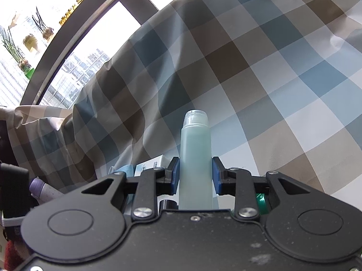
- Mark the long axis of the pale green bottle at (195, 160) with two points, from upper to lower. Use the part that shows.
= (196, 109) and (195, 210)
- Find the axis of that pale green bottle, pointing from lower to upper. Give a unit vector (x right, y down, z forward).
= [0.05, -0.89, 0.45]
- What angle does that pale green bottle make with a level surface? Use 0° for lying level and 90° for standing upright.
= 12°
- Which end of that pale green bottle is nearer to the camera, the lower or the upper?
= The lower end
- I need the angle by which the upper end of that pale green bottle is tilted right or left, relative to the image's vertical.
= 1° right
